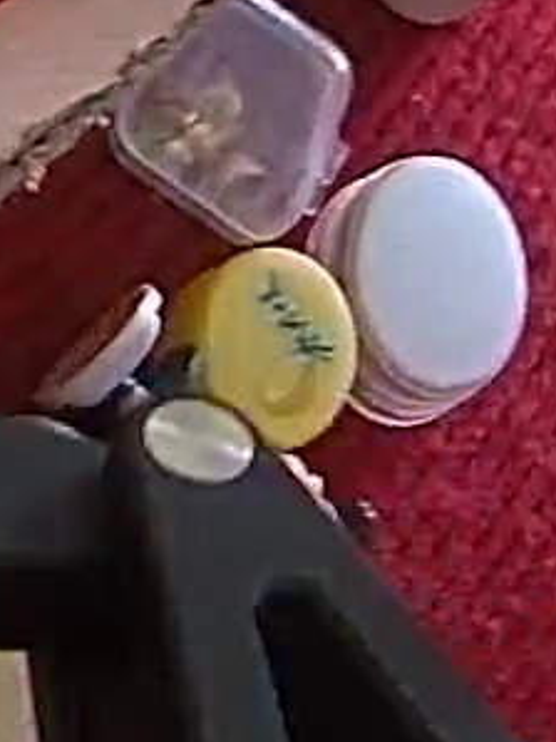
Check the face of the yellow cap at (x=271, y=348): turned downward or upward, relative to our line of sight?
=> up
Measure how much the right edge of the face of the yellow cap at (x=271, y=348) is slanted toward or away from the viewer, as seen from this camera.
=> away by 37°
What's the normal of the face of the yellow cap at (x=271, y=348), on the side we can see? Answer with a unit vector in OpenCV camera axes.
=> x=0.58, y=-0.26, z=-0.77
